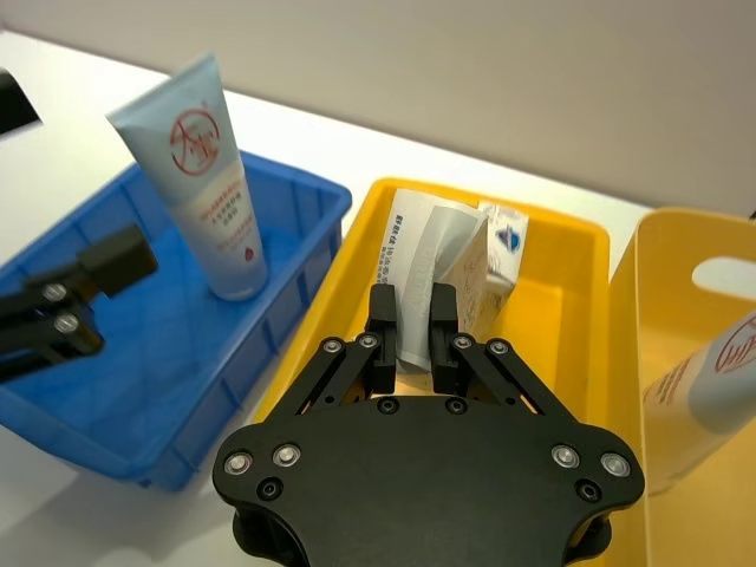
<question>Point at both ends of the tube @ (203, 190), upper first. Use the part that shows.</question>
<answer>(151, 67) and (249, 296)</answer>
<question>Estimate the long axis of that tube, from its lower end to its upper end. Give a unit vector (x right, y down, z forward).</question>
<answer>x=-0.02, y=-0.58, z=-0.81</answer>
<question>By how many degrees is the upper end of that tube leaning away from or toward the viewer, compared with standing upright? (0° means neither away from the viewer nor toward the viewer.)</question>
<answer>1° toward the viewer</answer>
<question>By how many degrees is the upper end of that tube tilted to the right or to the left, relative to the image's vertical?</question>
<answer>23° to the left</answer>
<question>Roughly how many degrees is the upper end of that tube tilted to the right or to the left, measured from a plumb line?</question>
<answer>0°</answer>
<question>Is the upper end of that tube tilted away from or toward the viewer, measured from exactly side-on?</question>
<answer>toward the viewer</answer>
